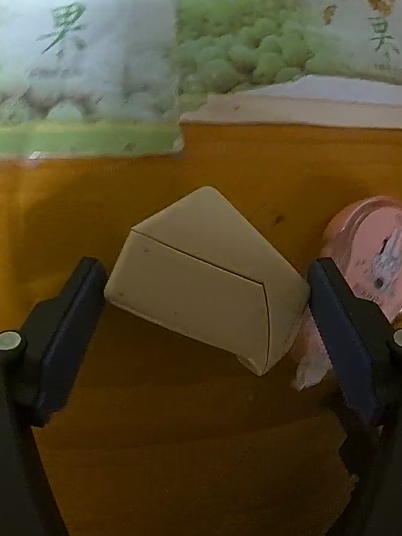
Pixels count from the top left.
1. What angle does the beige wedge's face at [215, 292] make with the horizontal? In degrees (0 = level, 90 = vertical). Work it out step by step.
Normal (right, down, forward): [0.15, 0.02, -0.99]
Up: [0.21, 0.05, -0.98]
Result: 4°
